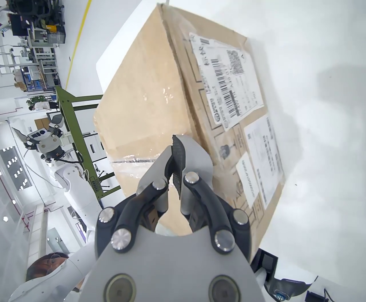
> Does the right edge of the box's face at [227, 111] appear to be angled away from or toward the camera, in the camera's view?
away
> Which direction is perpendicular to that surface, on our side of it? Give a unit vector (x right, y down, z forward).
x=0.62, y=-0.06, z=-0.79
